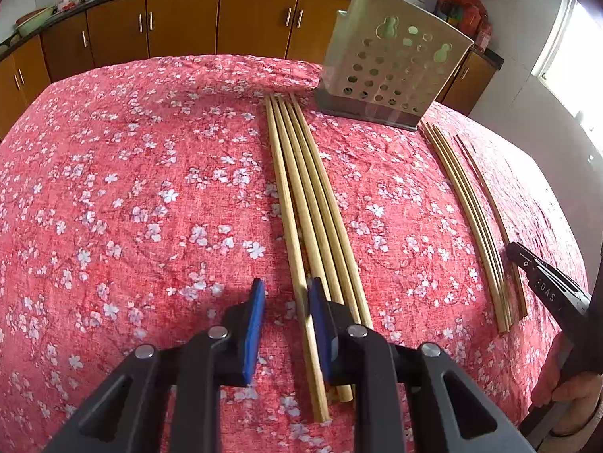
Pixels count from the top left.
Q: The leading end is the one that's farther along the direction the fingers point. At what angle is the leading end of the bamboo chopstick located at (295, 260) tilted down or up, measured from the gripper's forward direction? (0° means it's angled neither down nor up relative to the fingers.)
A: Up by 45°
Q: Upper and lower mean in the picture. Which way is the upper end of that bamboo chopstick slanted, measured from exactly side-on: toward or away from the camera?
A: Away from the camera
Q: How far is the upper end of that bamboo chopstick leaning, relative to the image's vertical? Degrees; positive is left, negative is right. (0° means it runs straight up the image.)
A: 10
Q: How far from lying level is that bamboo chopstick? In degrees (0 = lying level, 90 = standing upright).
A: 0°
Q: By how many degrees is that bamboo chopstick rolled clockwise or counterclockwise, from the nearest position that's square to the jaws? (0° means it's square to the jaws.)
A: Counterclockwise by 11°
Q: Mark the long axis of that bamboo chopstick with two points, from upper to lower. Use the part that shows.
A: (267, 96) and (322, 421)
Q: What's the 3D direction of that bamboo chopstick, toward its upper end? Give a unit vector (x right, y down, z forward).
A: (-0.17, -0.86, 0.47)
